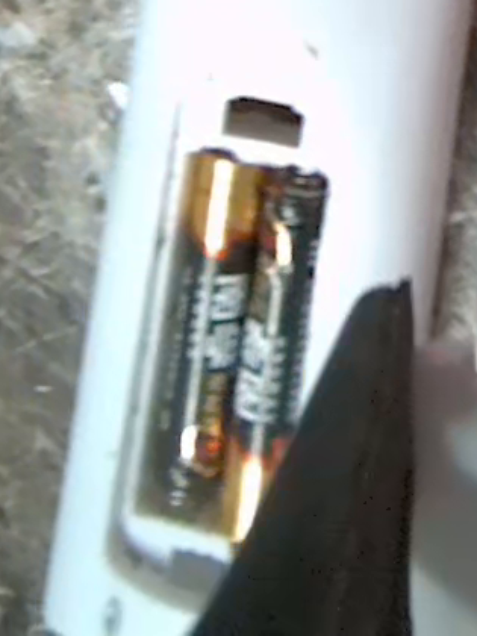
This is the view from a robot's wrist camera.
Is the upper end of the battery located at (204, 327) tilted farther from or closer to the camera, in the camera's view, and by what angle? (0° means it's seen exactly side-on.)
Closer by 23°
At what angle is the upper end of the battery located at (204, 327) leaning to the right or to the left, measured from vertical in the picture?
Right by 8°
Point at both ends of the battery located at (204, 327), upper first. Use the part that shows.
(228, 151) and (178, 528)
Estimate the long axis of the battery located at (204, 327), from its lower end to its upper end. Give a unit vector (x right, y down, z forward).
(0.08, -0.92, -0.38)
